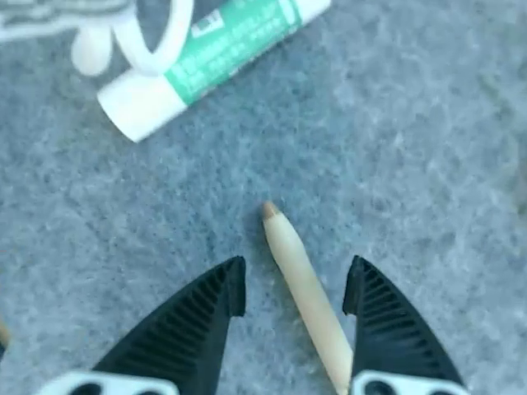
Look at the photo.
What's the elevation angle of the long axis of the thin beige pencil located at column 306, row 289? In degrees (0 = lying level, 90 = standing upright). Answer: 3°
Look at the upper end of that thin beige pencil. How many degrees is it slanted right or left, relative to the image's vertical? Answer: 25° left
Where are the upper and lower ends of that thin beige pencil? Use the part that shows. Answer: column 266, row 202 and column 352, row 391
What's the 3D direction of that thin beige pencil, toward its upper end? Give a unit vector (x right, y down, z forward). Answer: x=-0.42, y=-0.91, z=0.06
